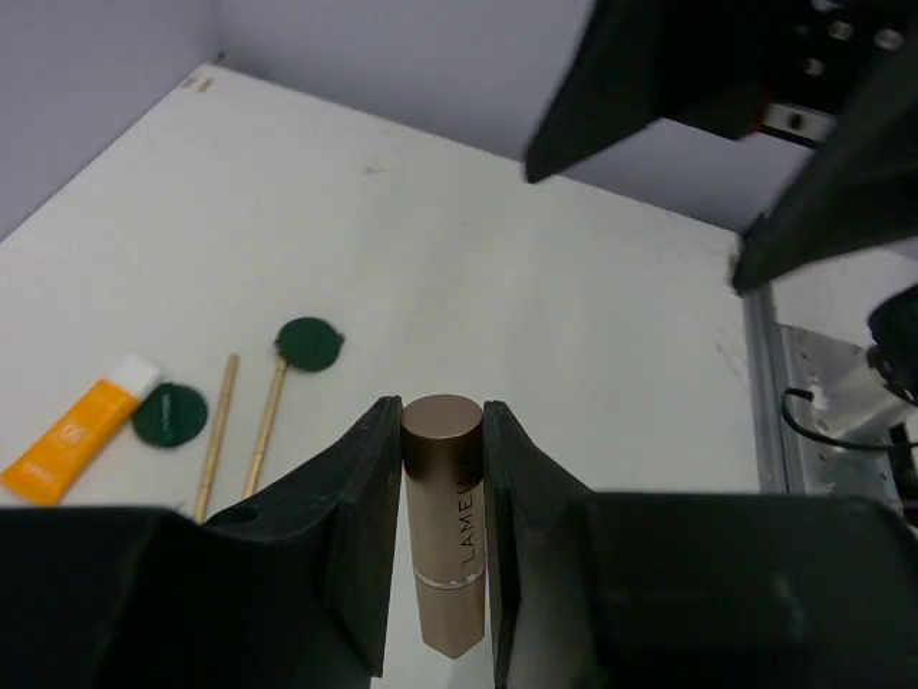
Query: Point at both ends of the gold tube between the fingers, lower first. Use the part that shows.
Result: (453, 658) and (439, 395)
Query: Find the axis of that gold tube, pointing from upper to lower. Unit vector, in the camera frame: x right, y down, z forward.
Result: x=0.03, y=0.90, z=0.43
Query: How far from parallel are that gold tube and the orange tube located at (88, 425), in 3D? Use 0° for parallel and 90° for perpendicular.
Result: 66 deg.
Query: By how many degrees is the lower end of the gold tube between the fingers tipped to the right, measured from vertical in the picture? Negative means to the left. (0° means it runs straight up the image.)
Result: 3
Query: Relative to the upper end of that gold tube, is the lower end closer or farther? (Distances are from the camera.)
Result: Farther.
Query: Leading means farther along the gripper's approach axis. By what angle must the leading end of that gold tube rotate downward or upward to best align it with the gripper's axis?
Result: Turn it down by 66 deg.
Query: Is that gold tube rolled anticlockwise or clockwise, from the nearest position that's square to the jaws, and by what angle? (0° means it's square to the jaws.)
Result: Anticlockwise by 1 deg.
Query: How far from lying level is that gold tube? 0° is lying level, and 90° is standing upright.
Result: 60 deg.
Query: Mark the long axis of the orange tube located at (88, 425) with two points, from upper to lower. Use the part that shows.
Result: (149, 364) and (17, 496)
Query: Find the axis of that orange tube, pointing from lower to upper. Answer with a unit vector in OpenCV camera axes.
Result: x=0.46, y=-0.72, z=0.52
